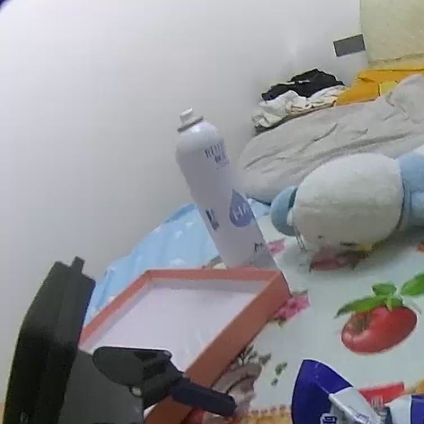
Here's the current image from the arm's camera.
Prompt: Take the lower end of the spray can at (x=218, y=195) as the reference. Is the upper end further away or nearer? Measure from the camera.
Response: nearer

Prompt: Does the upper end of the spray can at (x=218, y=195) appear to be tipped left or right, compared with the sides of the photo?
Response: left

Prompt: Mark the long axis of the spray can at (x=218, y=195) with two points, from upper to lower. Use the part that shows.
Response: (x=185, y=110) and (x=257, y=278)

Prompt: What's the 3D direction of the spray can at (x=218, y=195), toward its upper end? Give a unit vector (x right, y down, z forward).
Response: x=-0.44, y=-0.88, z=-0.19

